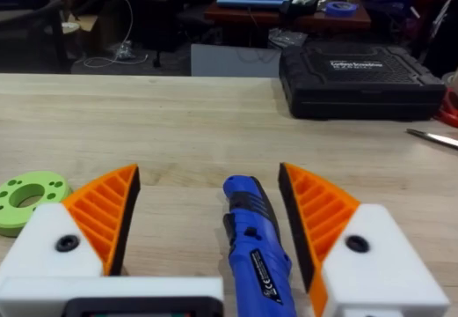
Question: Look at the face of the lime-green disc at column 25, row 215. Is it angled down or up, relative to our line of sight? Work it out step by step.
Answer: Normal (right, down, forward): x=0.04, y=-0.77, z=-0.64
Result: up

